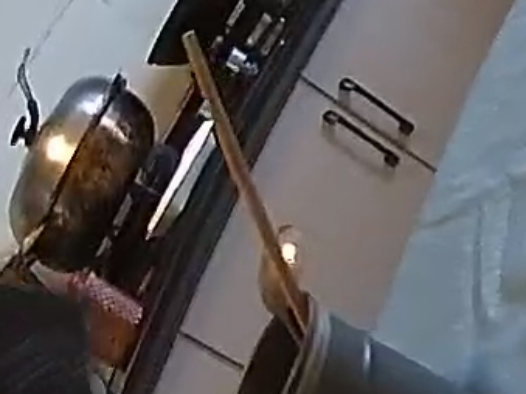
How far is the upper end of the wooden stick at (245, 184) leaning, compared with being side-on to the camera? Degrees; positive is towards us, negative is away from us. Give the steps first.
Ends: upper (189, 31); lower (312, 334)
Axis, lower to upper (right, down, forward): [-0.40, -0.91, -0.10]
Result: 5
